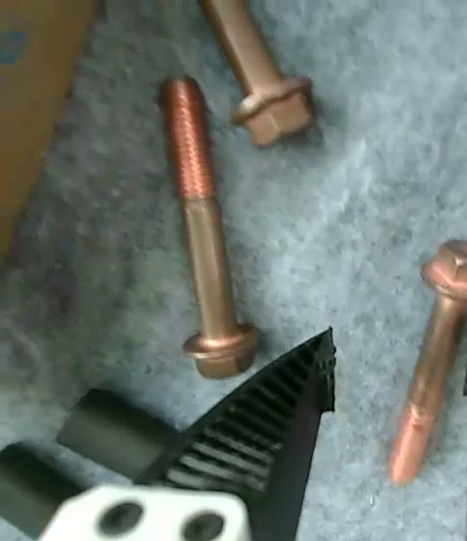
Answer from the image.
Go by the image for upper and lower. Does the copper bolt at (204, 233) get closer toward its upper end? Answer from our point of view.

Yes

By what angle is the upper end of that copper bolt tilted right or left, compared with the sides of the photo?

10 degrees left

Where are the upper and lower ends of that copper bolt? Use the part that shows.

(178, 78) and (228, 376)

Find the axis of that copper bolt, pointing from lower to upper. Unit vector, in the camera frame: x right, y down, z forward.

x=-0.15, y=-0.97, z=-0.21

